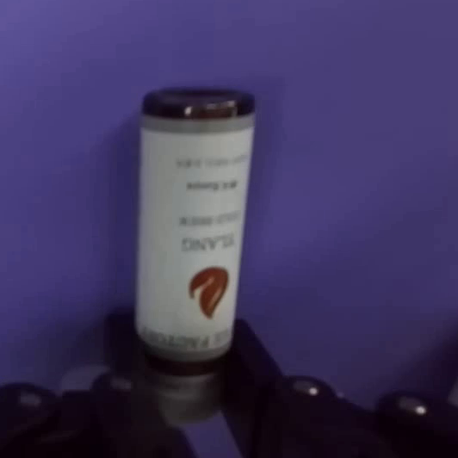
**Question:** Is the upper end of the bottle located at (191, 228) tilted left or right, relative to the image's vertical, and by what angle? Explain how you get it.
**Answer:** Ends: upper (199, 88); lower (184, 362)
Result: Right by 3°

